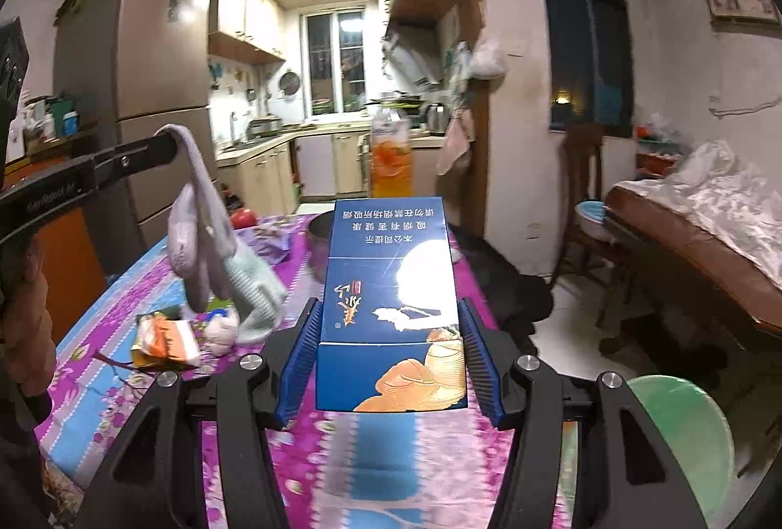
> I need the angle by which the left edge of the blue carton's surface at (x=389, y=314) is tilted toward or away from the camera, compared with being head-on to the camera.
away by 3 deg
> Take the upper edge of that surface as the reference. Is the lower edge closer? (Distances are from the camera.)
yes
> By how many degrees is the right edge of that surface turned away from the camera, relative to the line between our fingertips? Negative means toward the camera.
-2
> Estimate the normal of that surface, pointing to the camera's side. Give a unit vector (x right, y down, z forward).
[-0.04, -0.53, -0.85]
